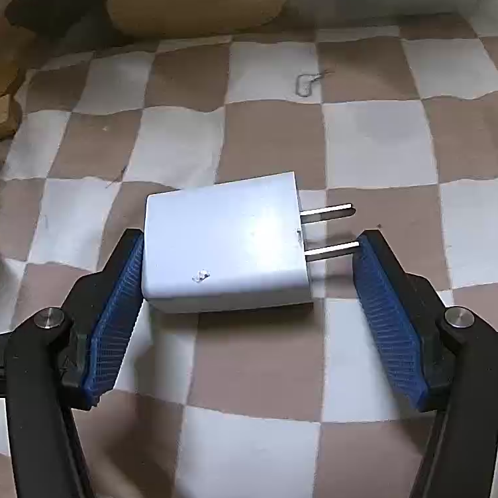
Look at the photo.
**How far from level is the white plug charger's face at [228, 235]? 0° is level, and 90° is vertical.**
4 deg

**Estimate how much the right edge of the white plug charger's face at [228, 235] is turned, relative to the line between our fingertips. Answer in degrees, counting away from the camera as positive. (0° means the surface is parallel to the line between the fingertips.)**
-11

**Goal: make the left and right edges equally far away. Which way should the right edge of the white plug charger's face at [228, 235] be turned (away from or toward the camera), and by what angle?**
Turn it 15 deg away from the camera

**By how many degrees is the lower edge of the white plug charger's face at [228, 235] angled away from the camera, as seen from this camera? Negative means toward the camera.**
-27

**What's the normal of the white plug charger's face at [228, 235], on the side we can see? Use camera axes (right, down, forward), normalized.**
x=-0.20, y=-0.41, z=-0.89

